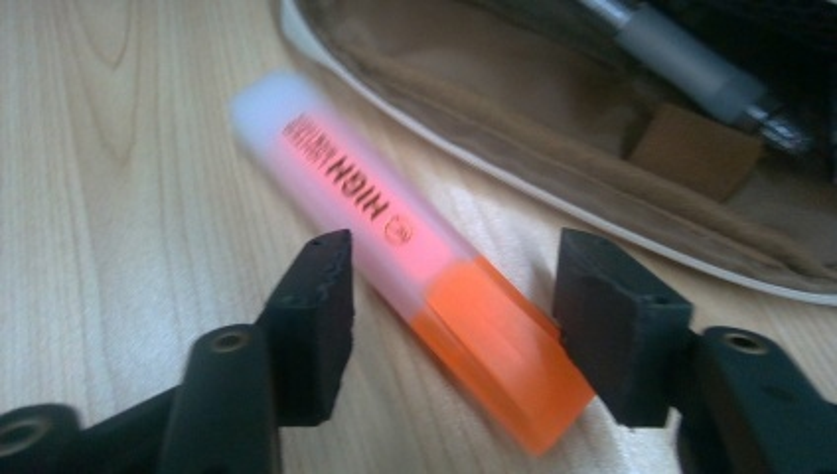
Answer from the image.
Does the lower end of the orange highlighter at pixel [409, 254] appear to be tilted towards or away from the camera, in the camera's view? Towards the camera.
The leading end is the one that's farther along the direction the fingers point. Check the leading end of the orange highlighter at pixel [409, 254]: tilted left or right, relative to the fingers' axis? Left.
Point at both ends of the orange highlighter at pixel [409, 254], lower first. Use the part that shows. [568, 429] and [253, 82]
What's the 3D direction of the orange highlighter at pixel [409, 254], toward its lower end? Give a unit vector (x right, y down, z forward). [0.65, 0.70, -0.28]
